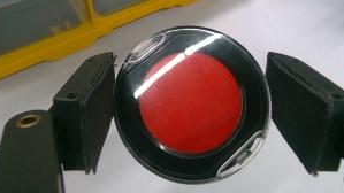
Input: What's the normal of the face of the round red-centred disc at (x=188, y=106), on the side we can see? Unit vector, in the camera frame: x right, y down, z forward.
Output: x=0.04, y=-0.18, z=-0.98
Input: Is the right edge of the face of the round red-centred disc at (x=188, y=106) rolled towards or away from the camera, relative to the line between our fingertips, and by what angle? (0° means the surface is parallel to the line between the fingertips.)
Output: 0 deg
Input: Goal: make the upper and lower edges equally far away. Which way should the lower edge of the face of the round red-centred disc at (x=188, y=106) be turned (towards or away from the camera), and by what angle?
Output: turn it 8 deg away from the camera
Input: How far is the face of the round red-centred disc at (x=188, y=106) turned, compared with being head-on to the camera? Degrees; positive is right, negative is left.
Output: 6
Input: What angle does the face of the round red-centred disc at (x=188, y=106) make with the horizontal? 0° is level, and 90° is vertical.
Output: 20 deg
